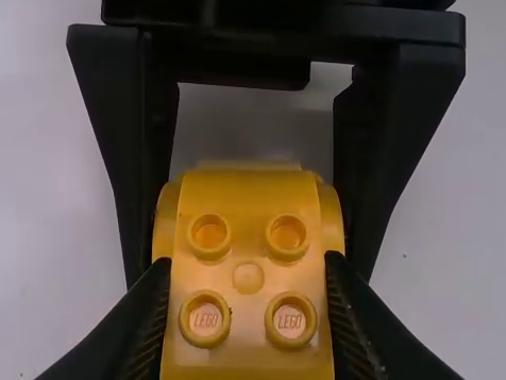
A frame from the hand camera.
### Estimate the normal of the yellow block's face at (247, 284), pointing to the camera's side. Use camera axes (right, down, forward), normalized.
x=0.06, y=-0.37, z=-0.93

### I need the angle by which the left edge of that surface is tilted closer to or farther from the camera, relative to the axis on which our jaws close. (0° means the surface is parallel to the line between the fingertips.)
3° closer to the camera

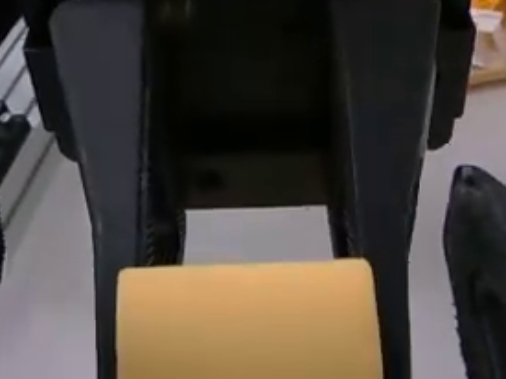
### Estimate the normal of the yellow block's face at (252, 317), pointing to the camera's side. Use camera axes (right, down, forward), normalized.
x=-0.03, y=-0.15, z=-0.99

